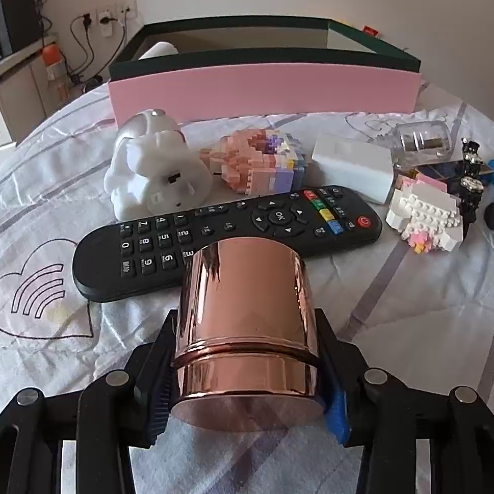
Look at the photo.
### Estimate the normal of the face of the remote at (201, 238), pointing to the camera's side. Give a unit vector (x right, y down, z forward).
x=0.03, y=-0.68, z=-0.74

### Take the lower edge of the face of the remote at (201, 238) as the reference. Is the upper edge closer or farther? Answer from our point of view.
Farther.

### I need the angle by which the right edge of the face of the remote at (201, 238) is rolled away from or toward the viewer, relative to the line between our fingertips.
Away by 1°.

